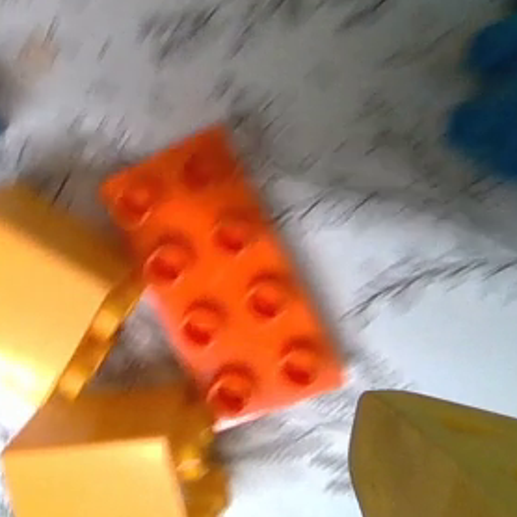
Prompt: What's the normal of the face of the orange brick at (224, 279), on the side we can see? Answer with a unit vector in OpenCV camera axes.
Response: (0.07, 0.10, -0.99)

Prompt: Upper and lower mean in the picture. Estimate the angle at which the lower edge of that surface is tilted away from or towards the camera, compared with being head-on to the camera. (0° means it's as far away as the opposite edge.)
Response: 7 deg away from the camera

